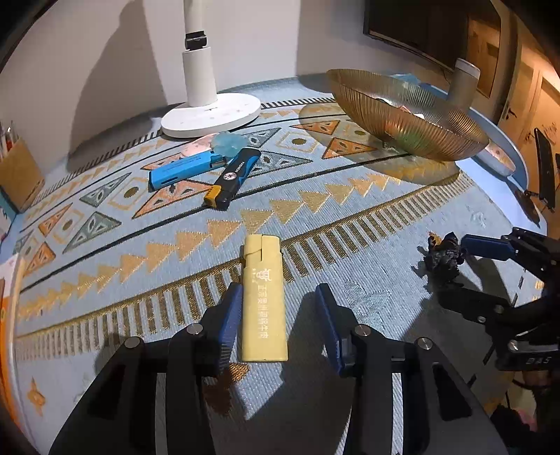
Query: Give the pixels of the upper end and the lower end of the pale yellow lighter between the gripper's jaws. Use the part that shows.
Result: [262, 234] and [264, 361]
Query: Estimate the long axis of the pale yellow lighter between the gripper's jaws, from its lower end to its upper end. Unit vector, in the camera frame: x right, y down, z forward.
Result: (-0.04, -0.81, 0.58)
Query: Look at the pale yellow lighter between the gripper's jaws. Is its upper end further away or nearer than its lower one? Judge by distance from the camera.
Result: further away
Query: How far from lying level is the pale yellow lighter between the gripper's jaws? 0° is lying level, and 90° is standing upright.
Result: 3°
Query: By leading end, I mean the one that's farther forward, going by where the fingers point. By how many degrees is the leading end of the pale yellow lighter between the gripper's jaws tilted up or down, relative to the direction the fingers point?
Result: 41° up
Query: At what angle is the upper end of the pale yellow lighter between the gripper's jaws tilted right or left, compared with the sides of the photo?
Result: 1° left
